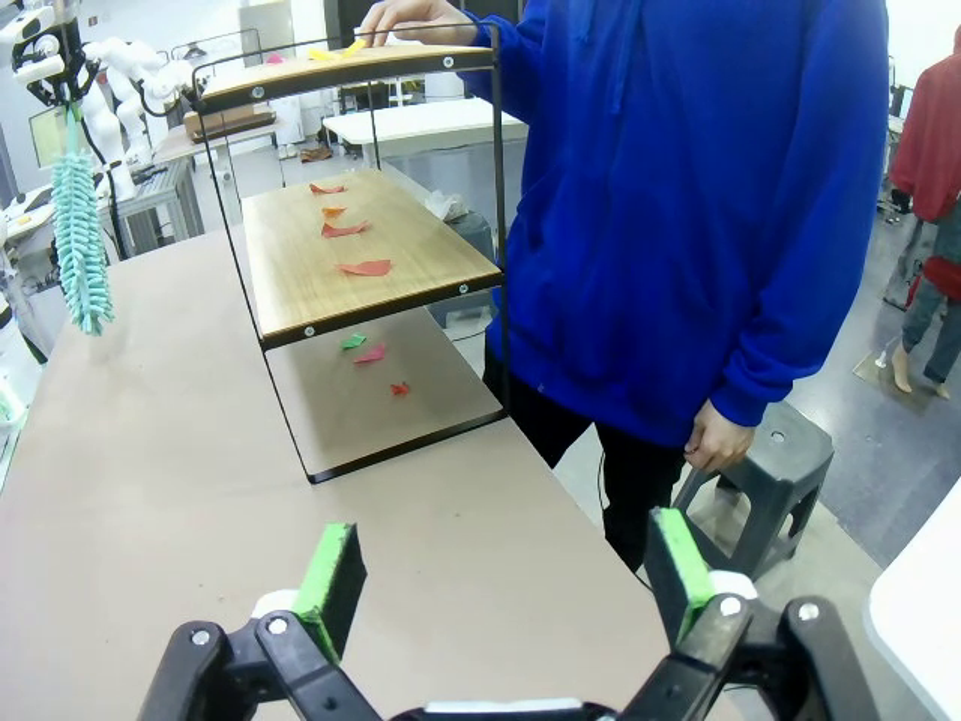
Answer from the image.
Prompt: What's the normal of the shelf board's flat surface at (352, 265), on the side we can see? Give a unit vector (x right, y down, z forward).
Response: x=-0.04, y=-0.81, z=-0.59

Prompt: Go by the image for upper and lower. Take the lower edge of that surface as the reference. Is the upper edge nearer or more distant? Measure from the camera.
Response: more distant

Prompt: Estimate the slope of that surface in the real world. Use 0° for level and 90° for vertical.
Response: 0°

